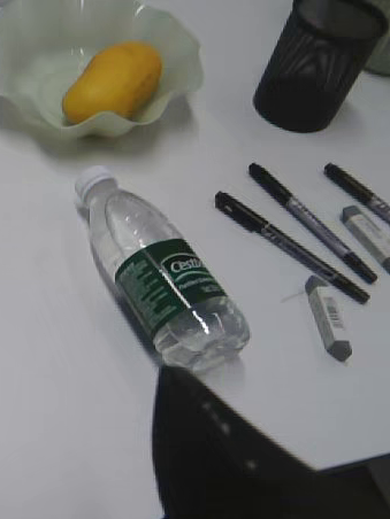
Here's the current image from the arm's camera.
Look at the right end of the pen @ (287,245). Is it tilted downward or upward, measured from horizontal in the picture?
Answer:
Downward.
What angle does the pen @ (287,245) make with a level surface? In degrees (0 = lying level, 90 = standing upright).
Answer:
1°.
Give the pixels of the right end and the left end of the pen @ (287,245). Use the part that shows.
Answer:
(367,300) and (215,195)
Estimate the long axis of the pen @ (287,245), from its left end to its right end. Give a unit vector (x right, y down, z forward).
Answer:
[0.76, 0.62, -0.21]
